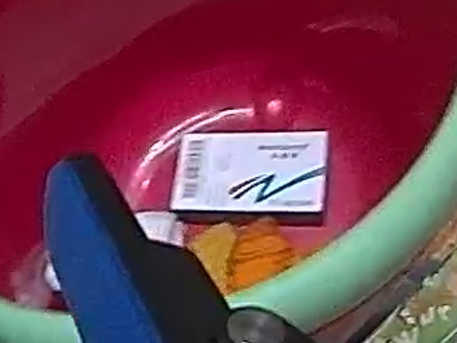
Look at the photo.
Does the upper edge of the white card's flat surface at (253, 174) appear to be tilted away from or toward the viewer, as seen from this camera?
away from the viewer
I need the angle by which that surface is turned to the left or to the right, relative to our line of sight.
to the left by 8 degrees
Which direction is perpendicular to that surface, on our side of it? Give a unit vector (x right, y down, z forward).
x=-0.15, y=-0.43, z=-0.89
